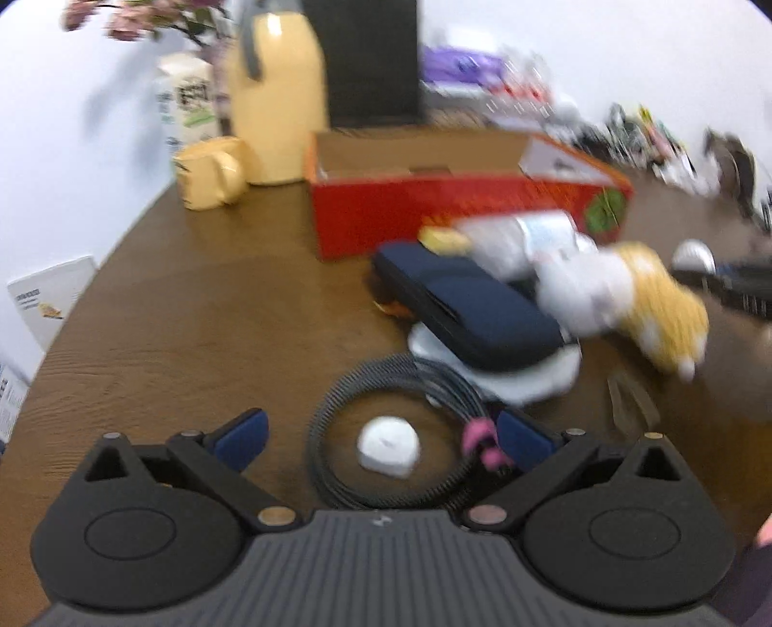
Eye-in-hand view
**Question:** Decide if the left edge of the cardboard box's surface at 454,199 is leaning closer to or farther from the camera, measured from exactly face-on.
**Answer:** closer to the camera

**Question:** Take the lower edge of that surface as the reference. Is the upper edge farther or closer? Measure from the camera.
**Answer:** closer

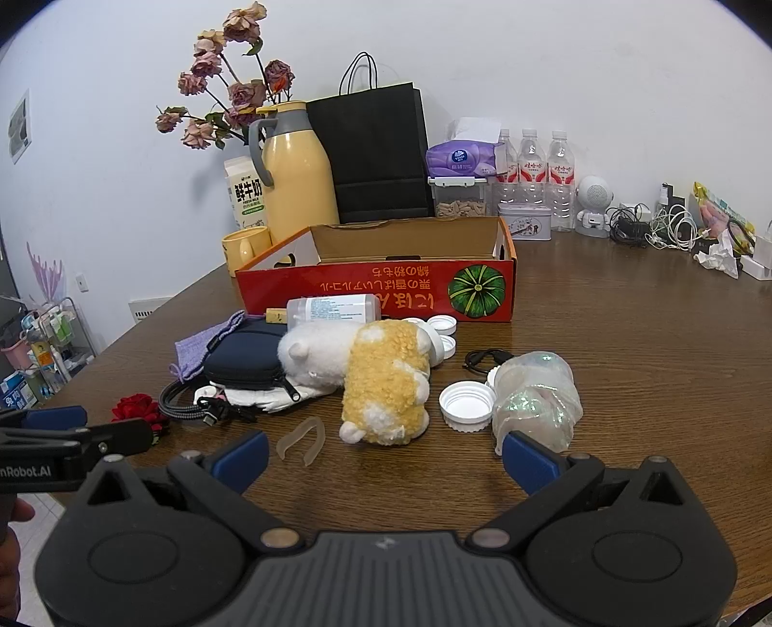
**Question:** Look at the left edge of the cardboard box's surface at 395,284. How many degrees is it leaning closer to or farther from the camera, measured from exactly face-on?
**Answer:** 13° farther from the camera

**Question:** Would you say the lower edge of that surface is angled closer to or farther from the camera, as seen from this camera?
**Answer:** farther from the camera

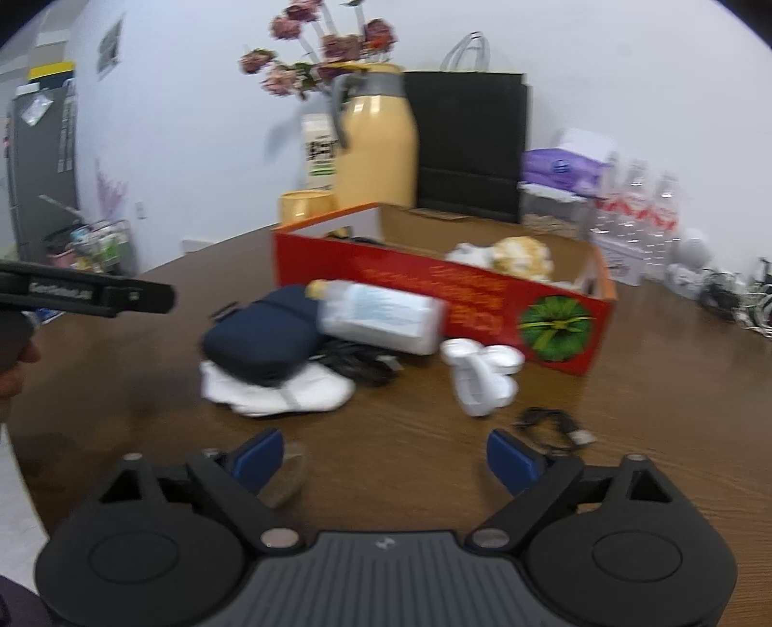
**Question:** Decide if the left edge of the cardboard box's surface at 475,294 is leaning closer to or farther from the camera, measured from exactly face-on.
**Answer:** farther from the camera

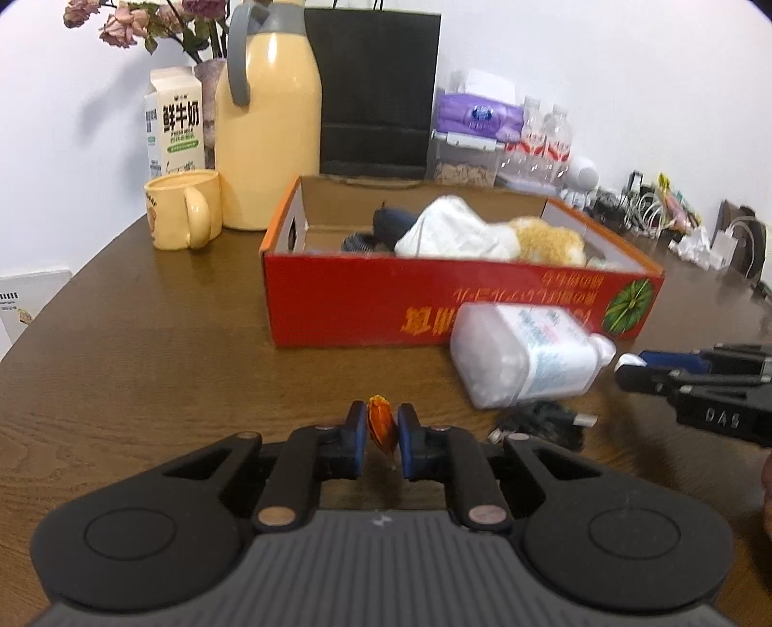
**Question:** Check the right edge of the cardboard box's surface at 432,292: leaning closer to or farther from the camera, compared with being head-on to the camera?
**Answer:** farther from the camera

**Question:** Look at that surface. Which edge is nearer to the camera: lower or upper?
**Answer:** the upper edge

